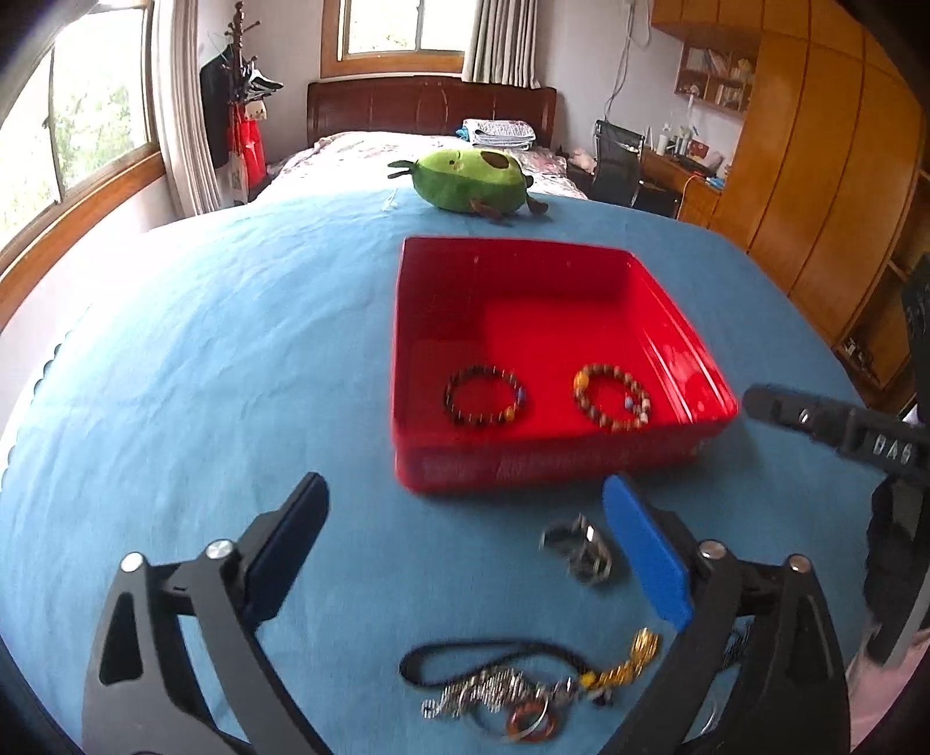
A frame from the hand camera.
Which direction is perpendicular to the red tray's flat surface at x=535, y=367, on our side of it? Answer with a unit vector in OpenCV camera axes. x=0.08, y=-0.67, z=-0.74
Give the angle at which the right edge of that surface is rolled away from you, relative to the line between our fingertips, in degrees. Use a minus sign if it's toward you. 4
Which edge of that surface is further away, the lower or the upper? Upper.
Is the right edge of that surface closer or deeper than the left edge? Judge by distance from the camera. Deeper.
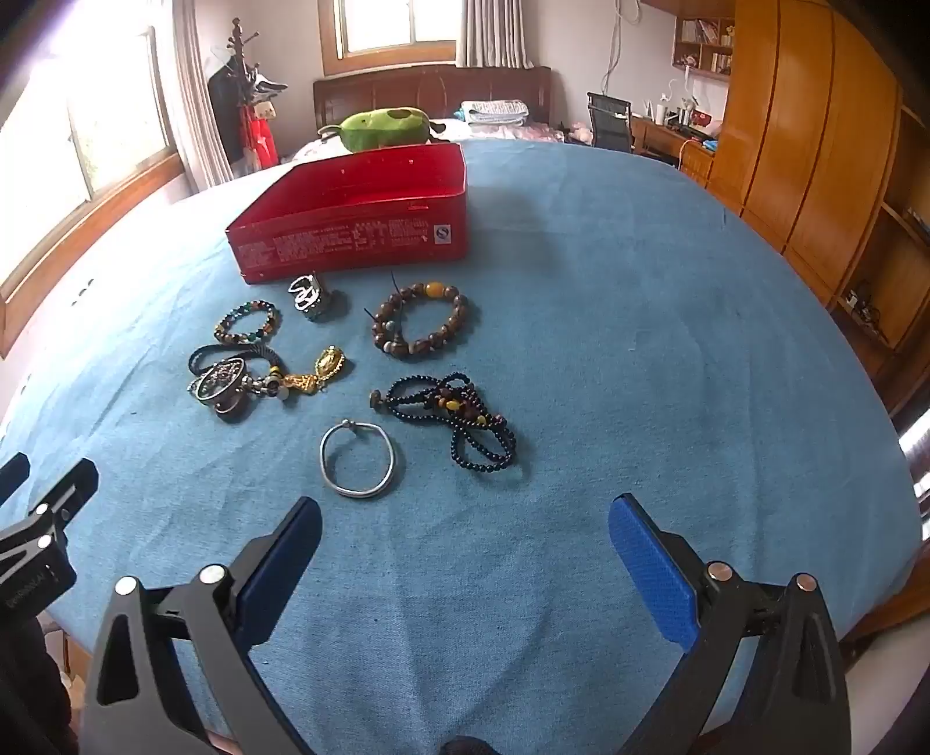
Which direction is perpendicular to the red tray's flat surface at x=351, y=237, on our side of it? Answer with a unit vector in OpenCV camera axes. x=0.03, y=0.74, z=-0.67
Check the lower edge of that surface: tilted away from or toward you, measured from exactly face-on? Away.
